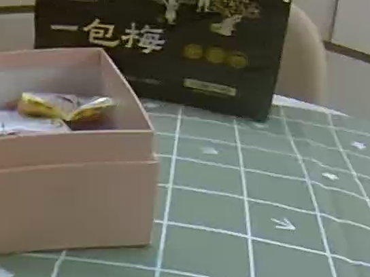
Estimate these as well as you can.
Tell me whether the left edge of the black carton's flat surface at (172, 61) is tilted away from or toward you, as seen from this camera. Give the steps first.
Normal (right, down, forward): (-0.16, 0.13, -0.98)
Result: Away.
